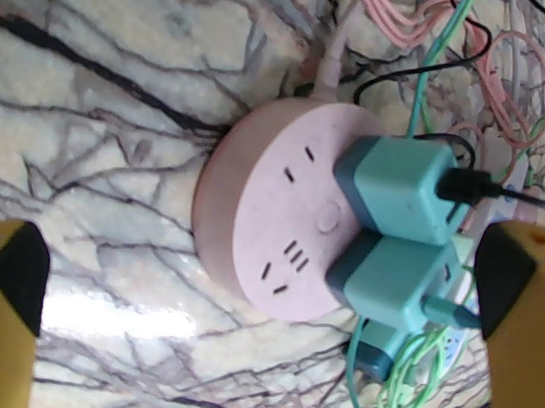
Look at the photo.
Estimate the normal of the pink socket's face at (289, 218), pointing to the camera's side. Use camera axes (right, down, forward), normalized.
(0.58, 0.25, -0.77)

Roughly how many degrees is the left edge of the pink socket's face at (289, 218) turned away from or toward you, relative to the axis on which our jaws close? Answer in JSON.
{"direction": "toward", "degrees": 32}

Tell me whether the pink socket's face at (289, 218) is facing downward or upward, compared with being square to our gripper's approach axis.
up

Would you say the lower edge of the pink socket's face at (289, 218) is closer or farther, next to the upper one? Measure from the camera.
farther

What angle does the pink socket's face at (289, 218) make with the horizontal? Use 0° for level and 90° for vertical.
4°

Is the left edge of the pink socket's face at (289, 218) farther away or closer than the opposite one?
closer

